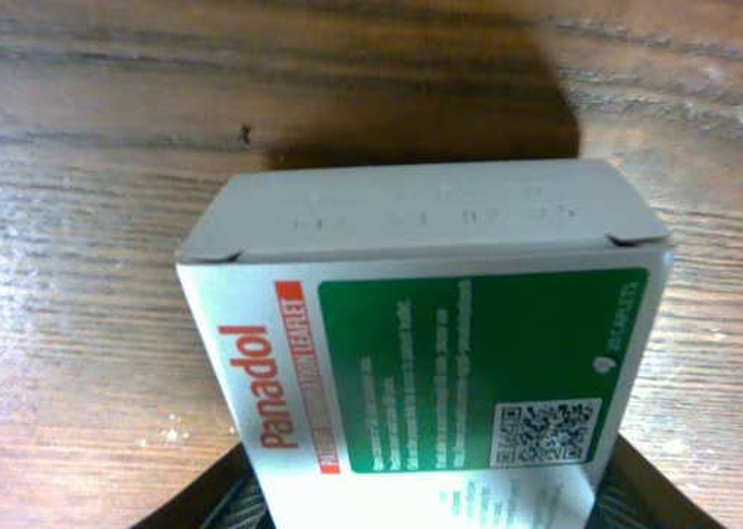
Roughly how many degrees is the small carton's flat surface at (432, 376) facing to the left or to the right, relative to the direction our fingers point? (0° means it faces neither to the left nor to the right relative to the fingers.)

1° right

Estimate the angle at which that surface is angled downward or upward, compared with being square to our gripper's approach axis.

7° down

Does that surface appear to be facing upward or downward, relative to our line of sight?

down

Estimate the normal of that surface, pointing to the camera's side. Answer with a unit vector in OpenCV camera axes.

(-0.06, 0.52, -0.85)

